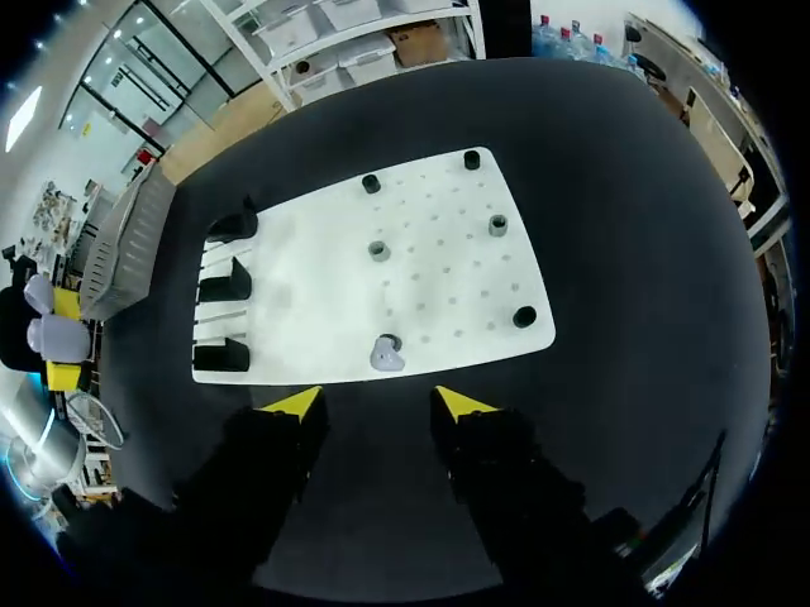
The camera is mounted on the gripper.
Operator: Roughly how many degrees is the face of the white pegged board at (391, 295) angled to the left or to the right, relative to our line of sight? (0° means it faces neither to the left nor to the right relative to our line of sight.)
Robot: 15° to the left
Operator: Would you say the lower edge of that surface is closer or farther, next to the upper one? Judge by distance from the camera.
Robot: closer
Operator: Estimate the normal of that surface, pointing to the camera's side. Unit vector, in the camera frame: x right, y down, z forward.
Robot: x=-0.21, y=-0.25, z=-0.95
